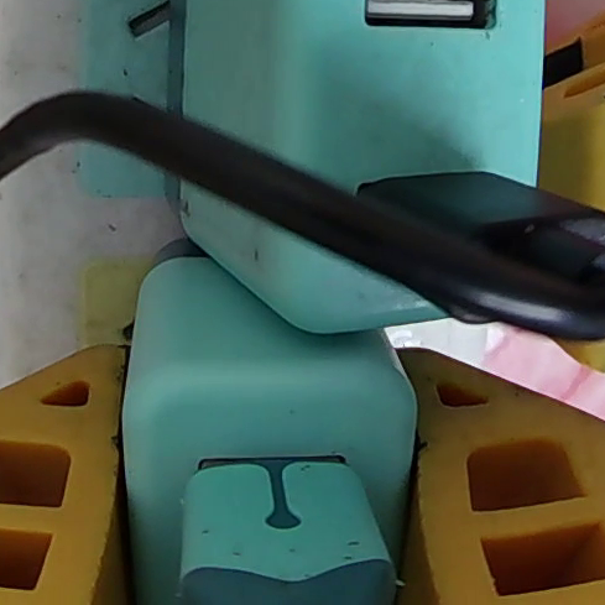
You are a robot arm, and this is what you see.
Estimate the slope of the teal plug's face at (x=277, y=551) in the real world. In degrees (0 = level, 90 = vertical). 76 degrees
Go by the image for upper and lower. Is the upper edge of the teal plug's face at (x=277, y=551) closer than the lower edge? no
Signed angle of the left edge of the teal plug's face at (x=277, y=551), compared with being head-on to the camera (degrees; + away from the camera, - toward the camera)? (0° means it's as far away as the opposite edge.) -2
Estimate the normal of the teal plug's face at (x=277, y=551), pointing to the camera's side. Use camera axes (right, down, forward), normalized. x=0.04, y=-0.81, z=-0.58
